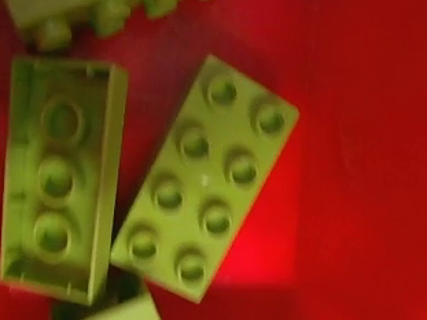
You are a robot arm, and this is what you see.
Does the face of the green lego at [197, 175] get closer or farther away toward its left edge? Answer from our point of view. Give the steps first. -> Normal (right, down, forward): [0.22, 0.04, -0.97]
Result: closer
